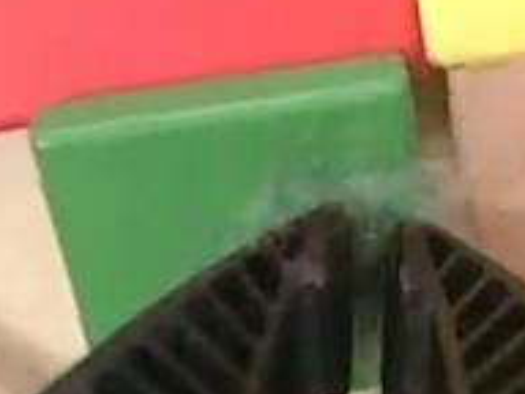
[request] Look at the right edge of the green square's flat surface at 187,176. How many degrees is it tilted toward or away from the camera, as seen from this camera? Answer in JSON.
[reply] {"direction": "toward", "degrees": 7}
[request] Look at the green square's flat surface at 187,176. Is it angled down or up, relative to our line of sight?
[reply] down
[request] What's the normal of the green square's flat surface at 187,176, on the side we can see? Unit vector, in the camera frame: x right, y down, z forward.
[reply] [-0.06, 0.46, -0.89]
